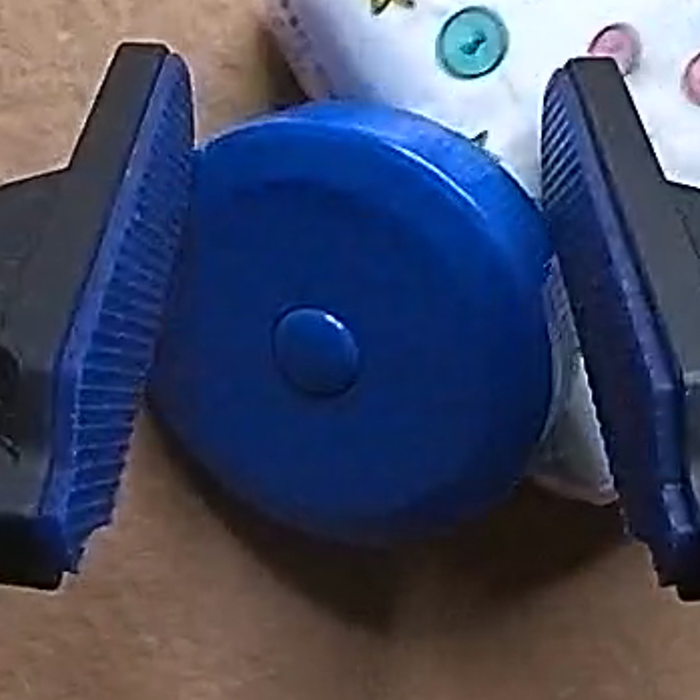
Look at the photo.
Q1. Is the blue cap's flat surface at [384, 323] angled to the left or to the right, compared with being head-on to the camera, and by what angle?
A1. To the left by 25 degrees

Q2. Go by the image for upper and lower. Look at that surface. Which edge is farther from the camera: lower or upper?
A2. The lower edge

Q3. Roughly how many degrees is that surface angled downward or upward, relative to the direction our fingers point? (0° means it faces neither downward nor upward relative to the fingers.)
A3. Upward by 12 degrees

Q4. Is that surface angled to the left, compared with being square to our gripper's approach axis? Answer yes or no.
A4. Yes

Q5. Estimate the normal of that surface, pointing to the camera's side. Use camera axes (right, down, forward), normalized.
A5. x=-0.40, y=0.47, z=-0.79

